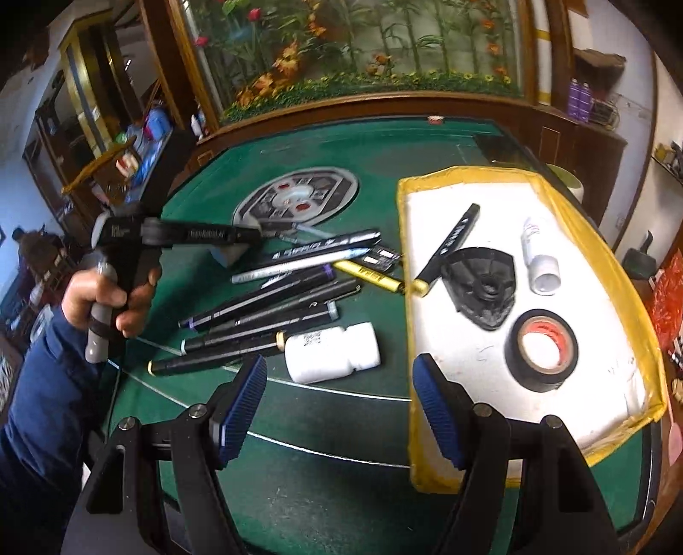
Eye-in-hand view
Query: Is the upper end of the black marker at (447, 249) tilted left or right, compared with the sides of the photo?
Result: Right
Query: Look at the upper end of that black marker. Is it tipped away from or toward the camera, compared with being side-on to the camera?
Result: Away
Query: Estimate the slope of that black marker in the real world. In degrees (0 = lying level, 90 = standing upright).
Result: 1 degree
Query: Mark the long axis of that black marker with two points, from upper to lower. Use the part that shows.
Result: (478, 205) and (414, 292)
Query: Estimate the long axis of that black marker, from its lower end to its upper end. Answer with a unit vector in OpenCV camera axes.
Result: (0.65, -0.64, 0.41)
